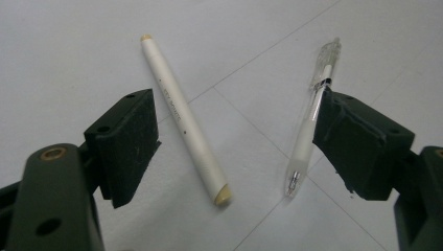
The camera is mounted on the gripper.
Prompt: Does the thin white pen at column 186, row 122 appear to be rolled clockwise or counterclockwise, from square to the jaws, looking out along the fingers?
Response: CCW

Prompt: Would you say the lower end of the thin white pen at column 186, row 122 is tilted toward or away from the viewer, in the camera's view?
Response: toward

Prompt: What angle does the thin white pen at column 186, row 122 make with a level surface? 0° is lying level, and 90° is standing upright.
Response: 2 deg

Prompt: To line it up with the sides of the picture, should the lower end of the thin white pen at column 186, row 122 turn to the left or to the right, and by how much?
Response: turn it 25 deg left

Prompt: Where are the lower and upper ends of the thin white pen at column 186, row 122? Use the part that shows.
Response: column 225, row 204 and column 145, row 34

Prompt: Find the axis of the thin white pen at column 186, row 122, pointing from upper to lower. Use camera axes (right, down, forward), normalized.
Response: x=0.44, y=0.82, z=-0.37

